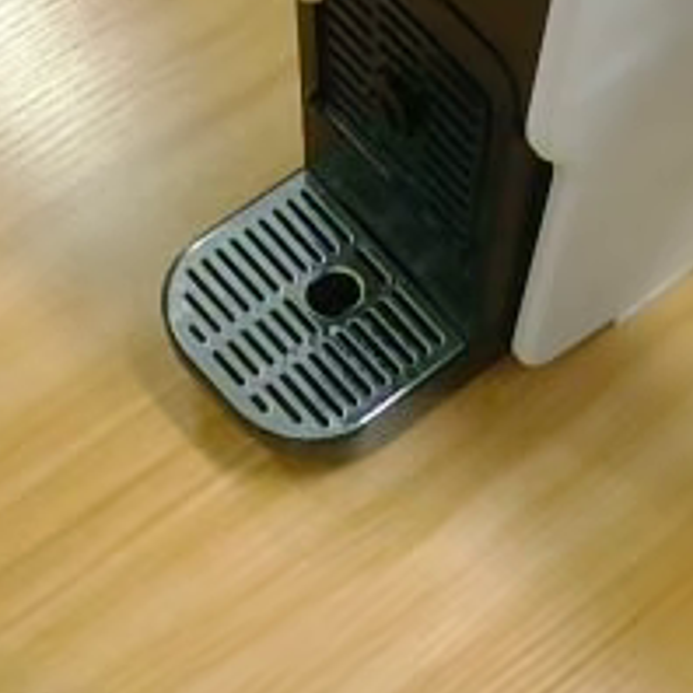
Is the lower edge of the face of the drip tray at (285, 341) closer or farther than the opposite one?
Closer.
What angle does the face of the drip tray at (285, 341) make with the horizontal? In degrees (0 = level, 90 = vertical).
3°.
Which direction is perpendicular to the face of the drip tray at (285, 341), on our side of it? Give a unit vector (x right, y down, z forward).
(0.02, -0.52, -0.86)
